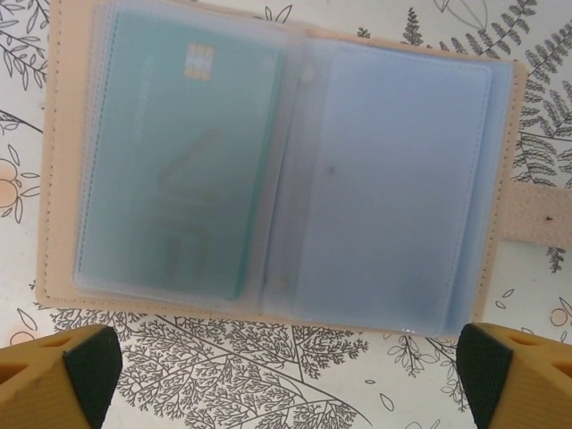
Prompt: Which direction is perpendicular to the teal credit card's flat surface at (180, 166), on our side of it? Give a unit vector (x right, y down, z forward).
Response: x=0.09, y=0.07, z=-0.99

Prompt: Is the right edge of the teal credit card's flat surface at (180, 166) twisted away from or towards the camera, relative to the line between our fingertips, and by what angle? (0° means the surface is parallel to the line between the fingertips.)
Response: 5° away from the camera

